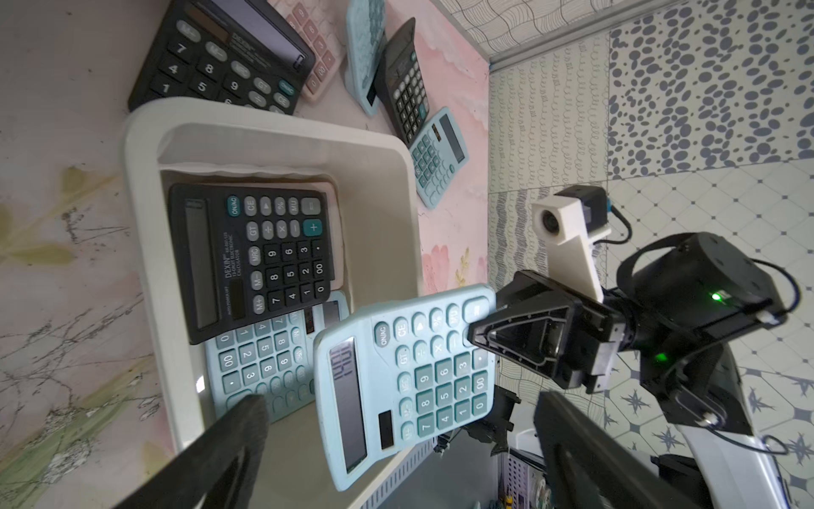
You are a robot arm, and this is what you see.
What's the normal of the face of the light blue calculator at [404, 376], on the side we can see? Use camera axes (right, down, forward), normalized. x=0.39, y=0.18, z=-0.90
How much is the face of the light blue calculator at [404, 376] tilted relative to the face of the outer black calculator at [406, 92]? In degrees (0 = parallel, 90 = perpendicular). 38 degrees
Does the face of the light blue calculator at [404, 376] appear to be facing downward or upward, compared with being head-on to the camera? downward
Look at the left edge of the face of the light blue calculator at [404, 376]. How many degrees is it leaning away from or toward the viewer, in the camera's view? 26 degrees toward the viewer
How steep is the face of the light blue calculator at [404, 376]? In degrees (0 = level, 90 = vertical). 29 degrees
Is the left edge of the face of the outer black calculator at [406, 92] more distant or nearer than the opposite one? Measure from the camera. nearer
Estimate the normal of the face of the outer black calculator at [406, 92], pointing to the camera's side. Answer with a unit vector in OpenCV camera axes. x=0.88, y=0.11, z=-0.47
